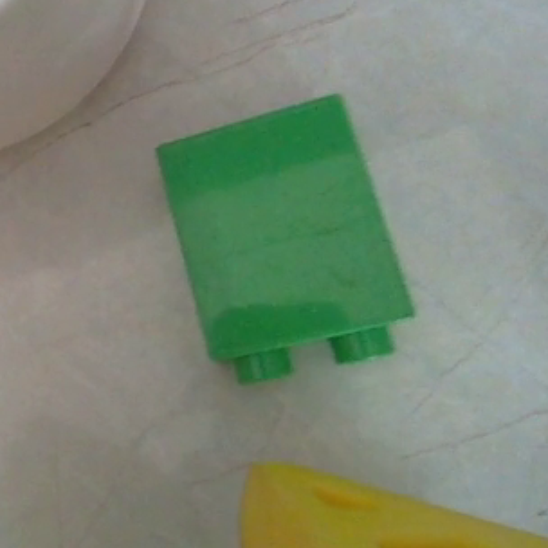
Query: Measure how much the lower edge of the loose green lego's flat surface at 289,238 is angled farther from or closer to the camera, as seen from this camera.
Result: 9 degrees closer
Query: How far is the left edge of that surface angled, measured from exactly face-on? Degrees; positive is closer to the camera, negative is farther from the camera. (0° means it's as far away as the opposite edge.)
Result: 3
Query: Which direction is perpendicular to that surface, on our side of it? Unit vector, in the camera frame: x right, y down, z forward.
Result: [0.03, -0.11, -0.99]
